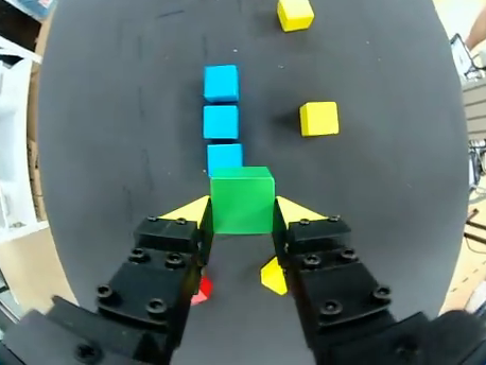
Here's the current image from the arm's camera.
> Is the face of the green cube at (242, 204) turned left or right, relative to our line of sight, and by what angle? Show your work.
Normal (right, down, forward): [-0.01, 0.24, -0.97]
Result: left by 1°
